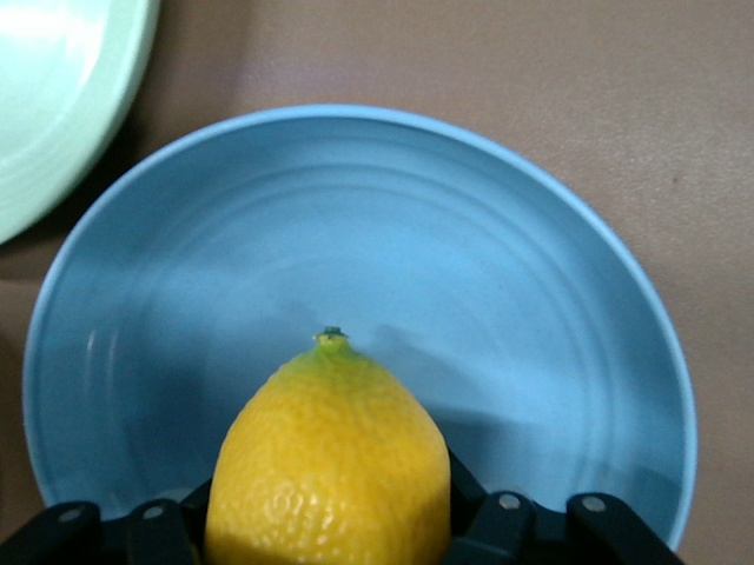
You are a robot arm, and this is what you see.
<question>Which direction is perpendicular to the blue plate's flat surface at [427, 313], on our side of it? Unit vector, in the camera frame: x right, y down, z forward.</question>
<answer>x=-0.15, y=0.19, z=-0.97</answer>
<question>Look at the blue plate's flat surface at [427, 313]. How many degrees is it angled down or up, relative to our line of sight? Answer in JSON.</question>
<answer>{"direction": "down", "degrees": 15}</answer>
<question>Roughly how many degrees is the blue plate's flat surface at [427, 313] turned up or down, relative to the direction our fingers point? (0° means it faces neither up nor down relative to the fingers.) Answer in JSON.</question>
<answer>{"direction": "down", "degrees": 5}</answer>
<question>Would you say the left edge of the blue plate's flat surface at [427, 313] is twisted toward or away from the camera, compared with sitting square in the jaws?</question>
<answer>Away</answer>
